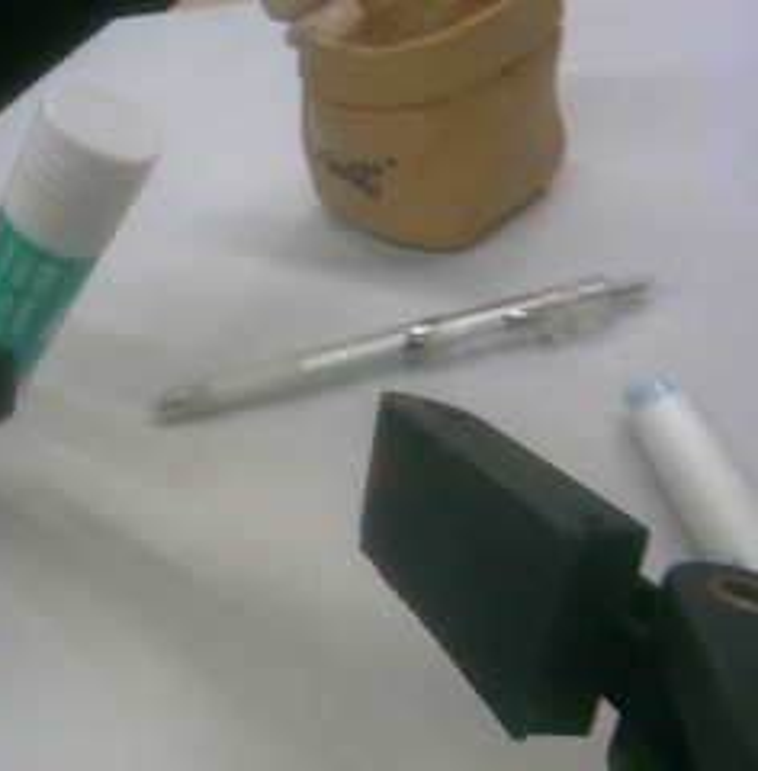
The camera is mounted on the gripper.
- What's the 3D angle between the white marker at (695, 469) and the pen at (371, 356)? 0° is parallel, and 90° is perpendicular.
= 85 degrees
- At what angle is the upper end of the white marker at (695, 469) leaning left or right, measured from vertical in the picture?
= Left by 29 degrees
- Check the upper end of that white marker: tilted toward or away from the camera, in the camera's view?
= Away
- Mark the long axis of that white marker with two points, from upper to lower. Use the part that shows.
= (646, 380) and (750, 567)
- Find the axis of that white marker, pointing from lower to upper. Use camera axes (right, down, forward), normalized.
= [-0.12, -0.73, 0.68]
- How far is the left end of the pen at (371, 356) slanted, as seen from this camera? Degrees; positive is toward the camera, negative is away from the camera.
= 2
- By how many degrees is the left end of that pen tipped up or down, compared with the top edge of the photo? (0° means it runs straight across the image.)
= Down by 14 degrees
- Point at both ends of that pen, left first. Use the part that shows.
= (151, 410) and (652, 286)
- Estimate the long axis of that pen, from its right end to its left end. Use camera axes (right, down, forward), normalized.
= [-0.97, 0.24, -0.04]
